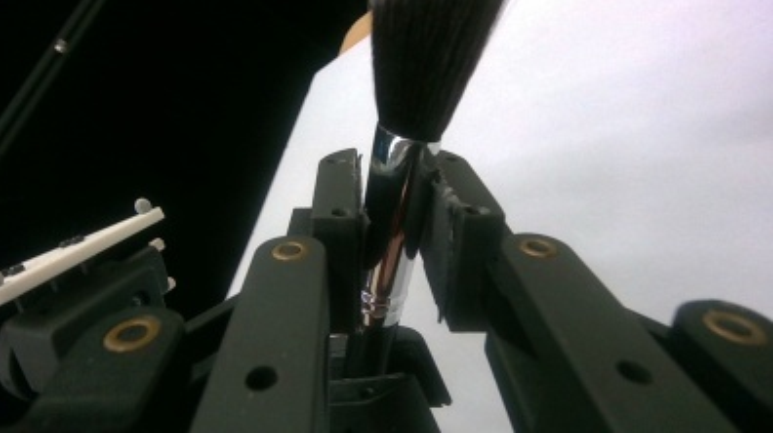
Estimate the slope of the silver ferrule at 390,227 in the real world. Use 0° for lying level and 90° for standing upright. 33 deg
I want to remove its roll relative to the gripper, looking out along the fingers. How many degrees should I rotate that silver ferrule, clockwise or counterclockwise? Turn it 2 deg CCW
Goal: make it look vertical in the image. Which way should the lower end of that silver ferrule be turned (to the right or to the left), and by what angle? Turn it 5 deg right
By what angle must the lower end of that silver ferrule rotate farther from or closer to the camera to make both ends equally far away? Turn it 26 deg closer to the camera
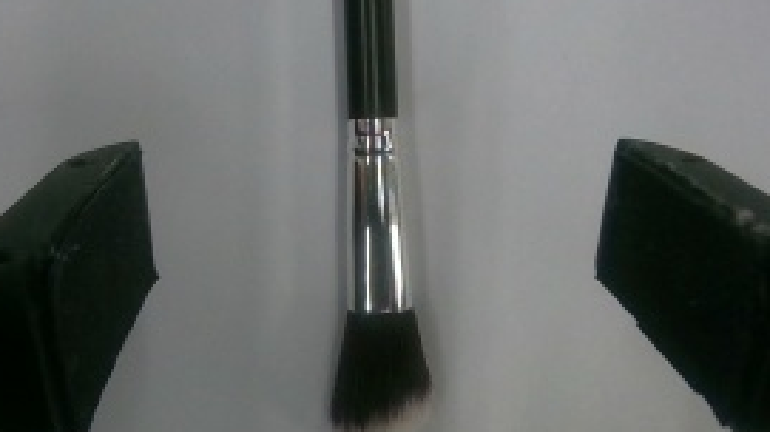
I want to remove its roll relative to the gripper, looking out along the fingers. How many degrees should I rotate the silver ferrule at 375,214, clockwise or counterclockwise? Turn it 3 deg CW
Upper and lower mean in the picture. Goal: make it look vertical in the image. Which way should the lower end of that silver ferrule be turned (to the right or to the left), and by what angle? Turn it 3 deg left
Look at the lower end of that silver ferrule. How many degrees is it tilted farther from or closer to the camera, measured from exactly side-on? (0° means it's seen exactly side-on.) 5 deg farther
